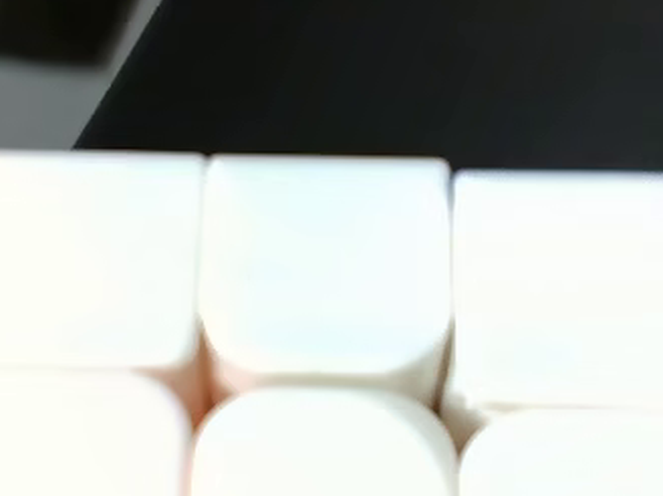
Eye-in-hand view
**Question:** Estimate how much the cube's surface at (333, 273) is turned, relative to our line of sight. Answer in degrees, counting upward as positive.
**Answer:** 32

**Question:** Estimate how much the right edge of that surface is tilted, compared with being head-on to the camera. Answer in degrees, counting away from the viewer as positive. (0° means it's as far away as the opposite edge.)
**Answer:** 2

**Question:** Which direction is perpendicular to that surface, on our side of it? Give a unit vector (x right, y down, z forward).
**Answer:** [0.03, -0.54, -0.84]

